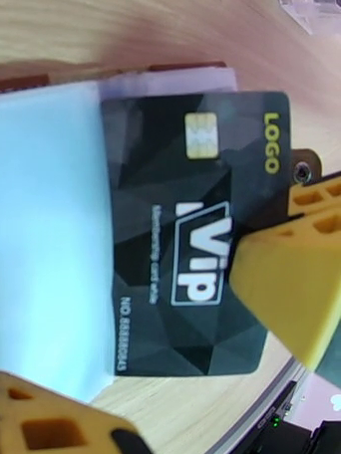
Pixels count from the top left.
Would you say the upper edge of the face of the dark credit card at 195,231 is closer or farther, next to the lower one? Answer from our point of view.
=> closer
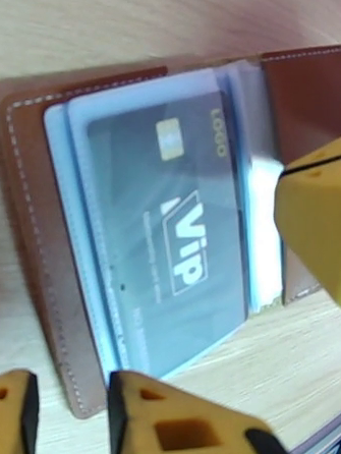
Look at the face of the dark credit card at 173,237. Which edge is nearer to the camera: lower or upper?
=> the upper edge
